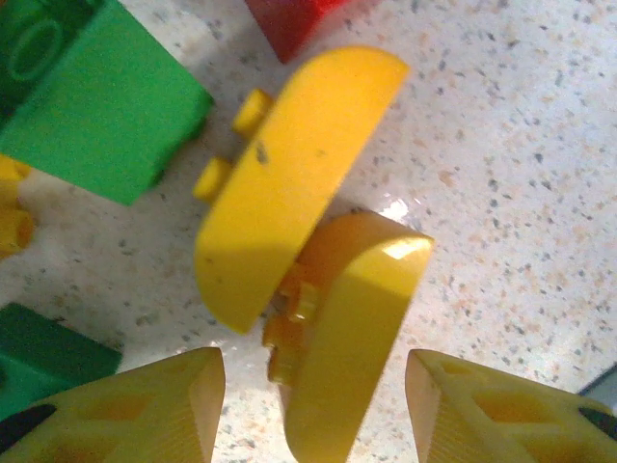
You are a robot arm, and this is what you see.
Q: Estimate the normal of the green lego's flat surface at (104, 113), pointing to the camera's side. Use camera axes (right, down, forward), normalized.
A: (0.67, 0.54, -0.52)
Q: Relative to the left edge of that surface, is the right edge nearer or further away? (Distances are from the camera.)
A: further away
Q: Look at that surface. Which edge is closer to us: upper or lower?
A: upper
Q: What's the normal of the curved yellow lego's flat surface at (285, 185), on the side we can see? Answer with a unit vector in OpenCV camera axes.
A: (0.25, 0.23, -0.94)
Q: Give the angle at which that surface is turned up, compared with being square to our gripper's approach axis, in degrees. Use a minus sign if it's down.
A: 13
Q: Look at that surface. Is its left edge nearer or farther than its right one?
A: nearer
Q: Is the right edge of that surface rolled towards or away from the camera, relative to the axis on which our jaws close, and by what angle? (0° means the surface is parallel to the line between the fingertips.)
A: 16 degrees away
